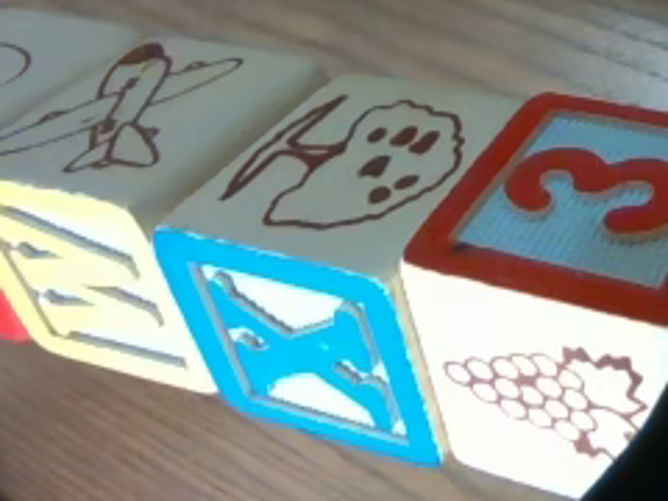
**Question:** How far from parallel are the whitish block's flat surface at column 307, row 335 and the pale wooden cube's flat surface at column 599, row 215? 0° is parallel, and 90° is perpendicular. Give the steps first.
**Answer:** Normal (right, down, forward): [-0.58, 0.64, -0.51]
Other normal: [-0.29, -0.69, -0.66]
Result: 86 degrees

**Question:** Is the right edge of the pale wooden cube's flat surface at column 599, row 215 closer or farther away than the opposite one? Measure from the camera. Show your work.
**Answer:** Normal (right, down, forward): [-0.29, -0.69, -0.66]
Result: closer

